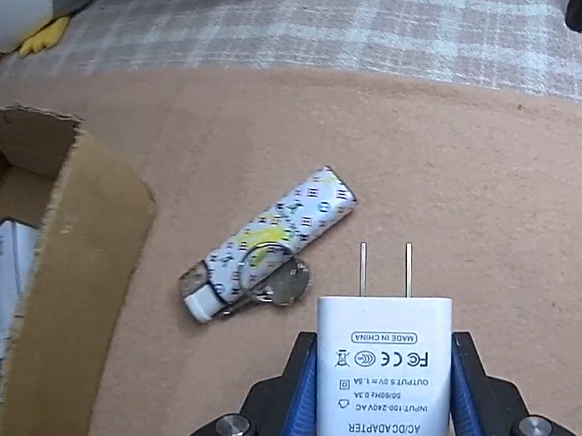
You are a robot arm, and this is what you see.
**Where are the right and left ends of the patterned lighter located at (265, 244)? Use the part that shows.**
(345, 183) and (186, 307)

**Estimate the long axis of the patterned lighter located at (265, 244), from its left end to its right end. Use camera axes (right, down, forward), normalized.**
(0.80, -0.60, 0.00)

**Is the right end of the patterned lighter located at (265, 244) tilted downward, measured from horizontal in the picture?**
no

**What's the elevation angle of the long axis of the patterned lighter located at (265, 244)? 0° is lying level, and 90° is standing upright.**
1 deg

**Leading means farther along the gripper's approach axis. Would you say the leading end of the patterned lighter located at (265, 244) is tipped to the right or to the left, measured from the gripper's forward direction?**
right

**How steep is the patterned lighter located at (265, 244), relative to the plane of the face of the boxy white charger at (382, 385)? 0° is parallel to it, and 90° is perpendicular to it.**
0 deg

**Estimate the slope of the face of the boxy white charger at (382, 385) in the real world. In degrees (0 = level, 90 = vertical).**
5 deg

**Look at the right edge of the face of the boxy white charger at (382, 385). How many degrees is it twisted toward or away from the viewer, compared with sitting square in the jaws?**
toward by 2 deg

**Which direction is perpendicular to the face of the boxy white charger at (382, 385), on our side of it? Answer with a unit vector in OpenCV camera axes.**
(-0.24, -0.32, -0.92)

